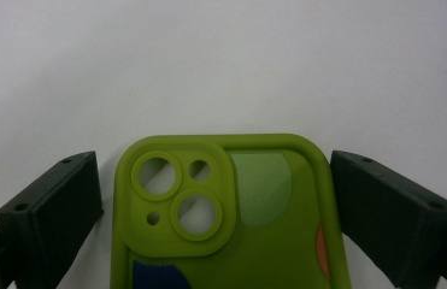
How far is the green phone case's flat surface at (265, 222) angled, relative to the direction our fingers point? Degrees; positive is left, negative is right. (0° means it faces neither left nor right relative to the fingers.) -2
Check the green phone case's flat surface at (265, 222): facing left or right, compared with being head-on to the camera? Right
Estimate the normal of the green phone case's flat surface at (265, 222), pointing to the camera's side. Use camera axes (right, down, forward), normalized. (0.14, -0.24, -0.96)
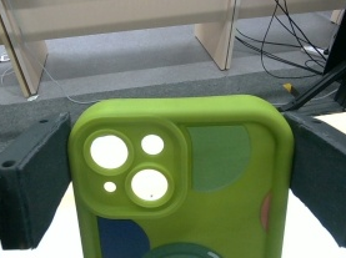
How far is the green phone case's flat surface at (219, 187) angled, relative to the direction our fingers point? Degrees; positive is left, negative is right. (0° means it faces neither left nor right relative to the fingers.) 1
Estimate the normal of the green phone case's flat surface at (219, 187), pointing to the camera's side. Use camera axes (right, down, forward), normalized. (0.05, 0.28, -0.96)
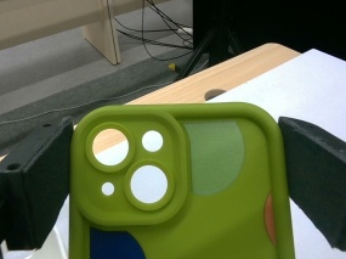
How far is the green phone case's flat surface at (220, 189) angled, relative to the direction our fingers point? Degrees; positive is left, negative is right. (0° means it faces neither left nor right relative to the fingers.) 0
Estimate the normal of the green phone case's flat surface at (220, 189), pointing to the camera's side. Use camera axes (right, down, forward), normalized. (0.07, 0.00, -1.00)
